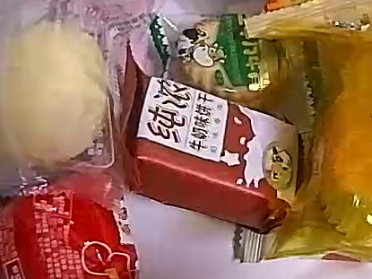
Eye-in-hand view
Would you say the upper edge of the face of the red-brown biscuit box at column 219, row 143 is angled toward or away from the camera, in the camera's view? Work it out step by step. Normal (right, down, forward): (0.33, -0.54, -0.78)
Result: Away
